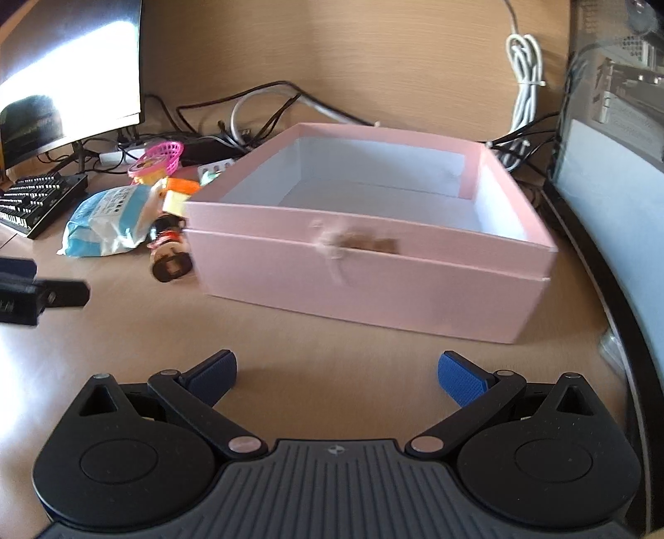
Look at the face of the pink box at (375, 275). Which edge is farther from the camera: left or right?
Left.
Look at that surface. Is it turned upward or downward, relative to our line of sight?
Down.
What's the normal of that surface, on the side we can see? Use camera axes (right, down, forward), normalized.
x=-0.23, y=0.57, z=-0.79
